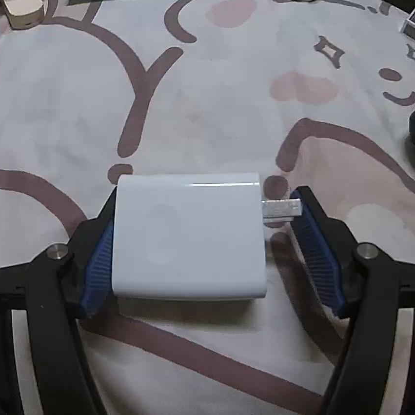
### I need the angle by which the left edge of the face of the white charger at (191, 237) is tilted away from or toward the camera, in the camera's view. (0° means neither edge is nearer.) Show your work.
Normal (right, down, forward): x=-0.02, y=-0.24, z=-0.97
Result: 4 degrees away

